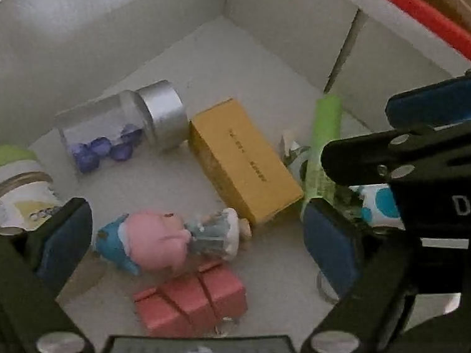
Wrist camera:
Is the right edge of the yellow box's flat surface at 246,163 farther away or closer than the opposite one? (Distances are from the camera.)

Farther away

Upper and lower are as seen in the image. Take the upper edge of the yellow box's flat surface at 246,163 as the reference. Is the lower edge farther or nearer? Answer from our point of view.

Nearer

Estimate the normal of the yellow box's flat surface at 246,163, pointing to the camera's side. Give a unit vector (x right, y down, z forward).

[0.11, -0.43, -0.90]

